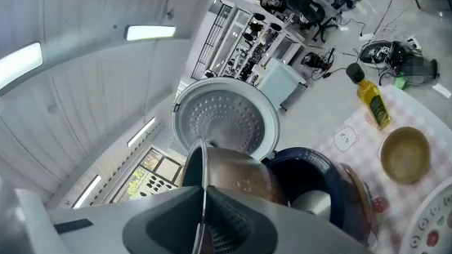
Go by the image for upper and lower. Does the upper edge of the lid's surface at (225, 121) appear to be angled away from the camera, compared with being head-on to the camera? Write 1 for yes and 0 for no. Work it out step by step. Normal (right, down, forward): x=-0.16, y=0.51, z=-0.85
Result: 0
